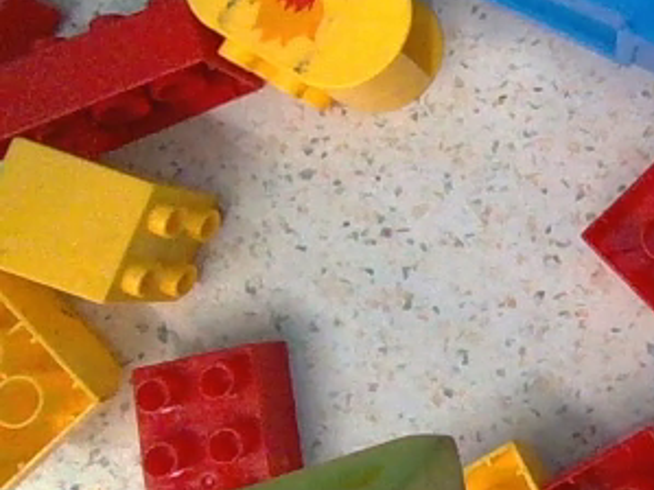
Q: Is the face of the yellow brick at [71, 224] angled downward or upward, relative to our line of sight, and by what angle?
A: up by 7°
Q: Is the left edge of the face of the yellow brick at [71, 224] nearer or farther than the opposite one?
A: farther
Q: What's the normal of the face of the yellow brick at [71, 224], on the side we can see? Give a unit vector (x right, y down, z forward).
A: [-0.36, -0.07, -0.93]
